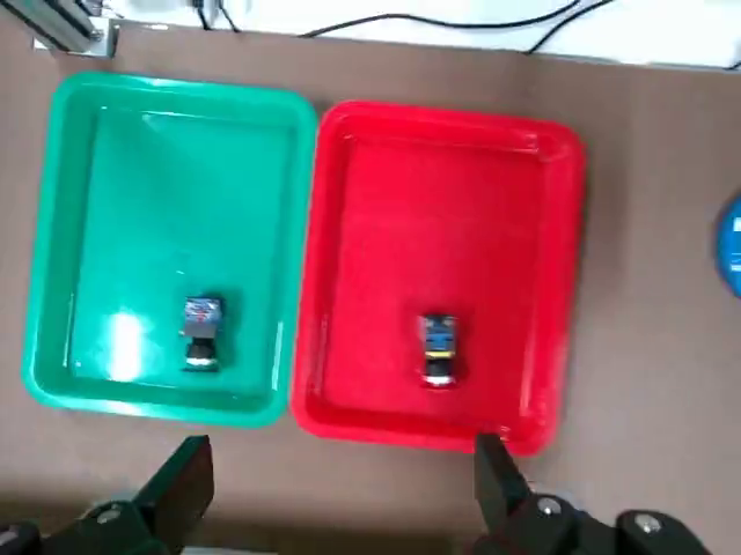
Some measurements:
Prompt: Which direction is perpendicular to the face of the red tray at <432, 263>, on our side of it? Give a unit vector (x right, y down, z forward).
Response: (0.00, -0.01, -1.00)

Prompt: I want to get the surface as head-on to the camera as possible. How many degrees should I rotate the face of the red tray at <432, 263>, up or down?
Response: turn it down by 3 degrees

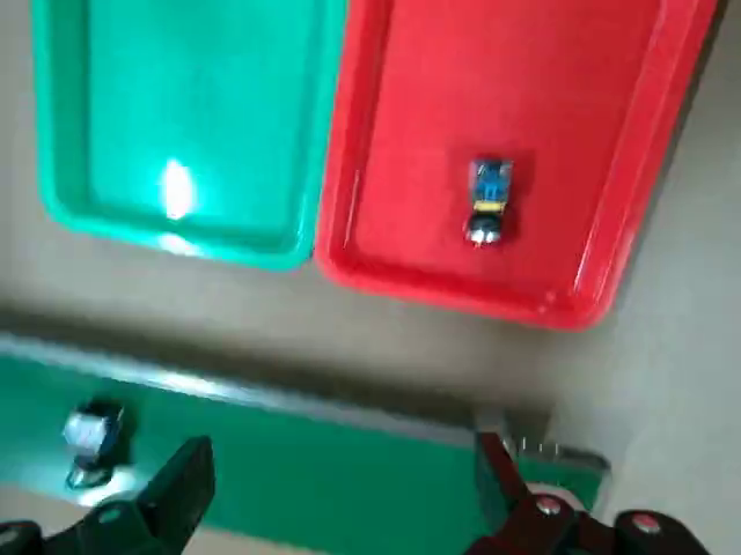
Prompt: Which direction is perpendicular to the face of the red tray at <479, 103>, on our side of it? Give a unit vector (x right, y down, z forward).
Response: (-0.11, 0.25, -0.96)

